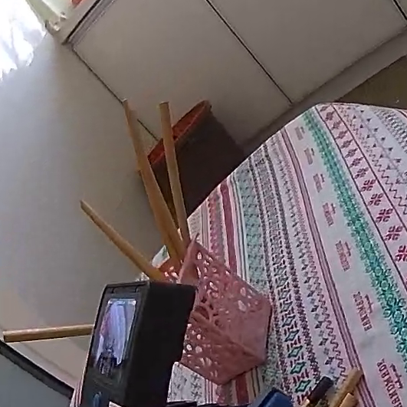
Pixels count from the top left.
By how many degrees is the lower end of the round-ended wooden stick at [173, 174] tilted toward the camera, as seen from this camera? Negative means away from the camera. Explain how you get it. Ends: lower [187, 246]; upper [164, 102]
Axis, upper to lower (right, down, forward): (0.21, 0.97, 0.14)
Result: -4
